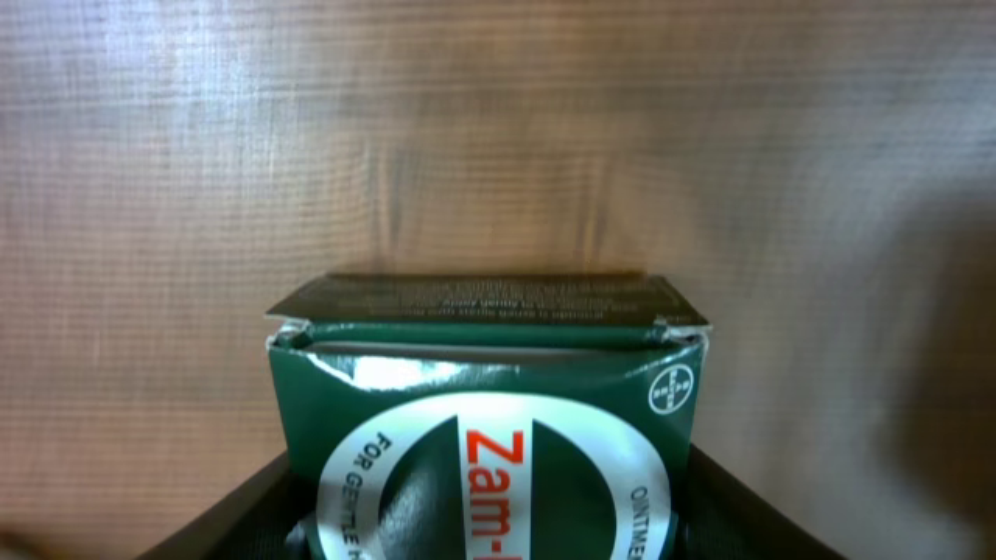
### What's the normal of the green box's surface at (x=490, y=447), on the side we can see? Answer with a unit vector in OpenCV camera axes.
[-0.04, 0.33, -0.94]

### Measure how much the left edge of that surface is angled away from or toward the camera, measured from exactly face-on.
Away by 4°.

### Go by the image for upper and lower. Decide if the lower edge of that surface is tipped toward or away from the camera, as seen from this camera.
Away.

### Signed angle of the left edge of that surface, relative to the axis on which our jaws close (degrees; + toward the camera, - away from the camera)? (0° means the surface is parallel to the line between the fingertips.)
-2

